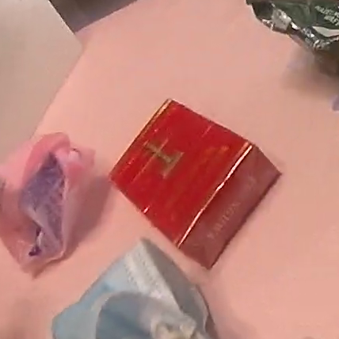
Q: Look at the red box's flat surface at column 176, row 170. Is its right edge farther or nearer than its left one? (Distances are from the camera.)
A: nearer
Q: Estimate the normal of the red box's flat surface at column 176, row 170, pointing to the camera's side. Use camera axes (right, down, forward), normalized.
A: [-0.63, -0.54, -0.56]
